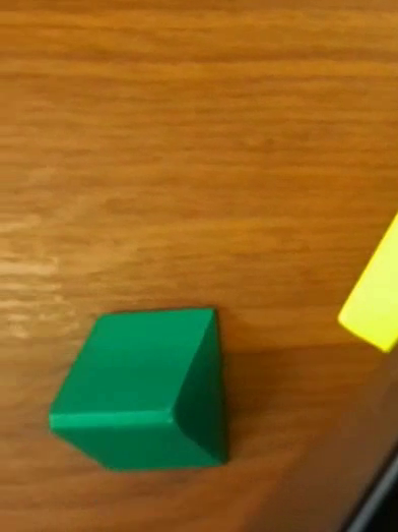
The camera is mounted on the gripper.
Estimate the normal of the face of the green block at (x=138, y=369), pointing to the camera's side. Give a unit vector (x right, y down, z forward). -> (-0.42, -0.65, -0.64)
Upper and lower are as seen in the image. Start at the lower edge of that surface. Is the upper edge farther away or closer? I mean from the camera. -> Farther away.
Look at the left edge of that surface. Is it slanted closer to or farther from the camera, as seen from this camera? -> Farther.
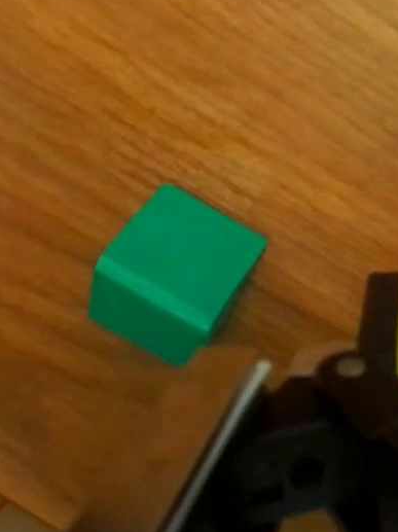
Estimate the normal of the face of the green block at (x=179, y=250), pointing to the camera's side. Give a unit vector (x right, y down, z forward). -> (0.20, -0.53, -0.82)
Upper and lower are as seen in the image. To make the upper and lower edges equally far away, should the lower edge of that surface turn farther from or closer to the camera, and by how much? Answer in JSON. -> {"turn": "farther", "degrees": 34}
